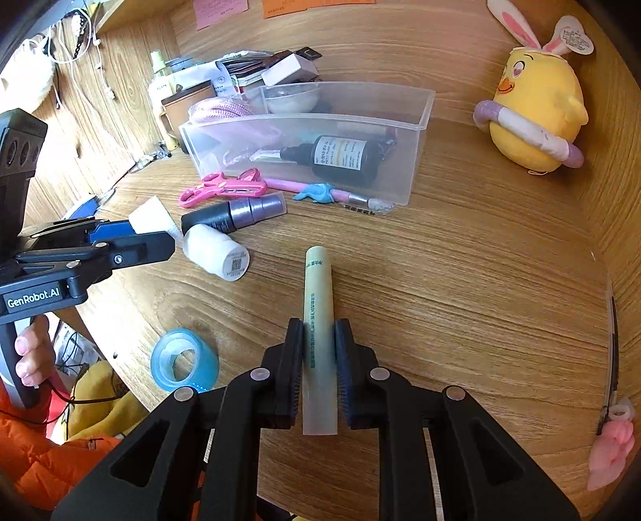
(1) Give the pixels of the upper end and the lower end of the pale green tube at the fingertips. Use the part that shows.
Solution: [318, 246] and [320, 435]
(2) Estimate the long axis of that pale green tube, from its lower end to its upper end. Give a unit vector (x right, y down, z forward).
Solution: [-0.02, -0.76, 0.65]
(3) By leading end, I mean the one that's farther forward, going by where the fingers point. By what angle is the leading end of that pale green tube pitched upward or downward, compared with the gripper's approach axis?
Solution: upward by 36°
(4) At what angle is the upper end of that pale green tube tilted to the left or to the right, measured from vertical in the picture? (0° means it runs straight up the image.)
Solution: to the left by 1°
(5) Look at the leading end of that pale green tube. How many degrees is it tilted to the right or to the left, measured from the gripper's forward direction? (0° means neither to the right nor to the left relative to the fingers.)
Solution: 0°
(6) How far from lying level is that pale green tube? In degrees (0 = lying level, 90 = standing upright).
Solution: 0°
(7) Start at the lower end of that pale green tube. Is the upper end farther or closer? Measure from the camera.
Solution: farther
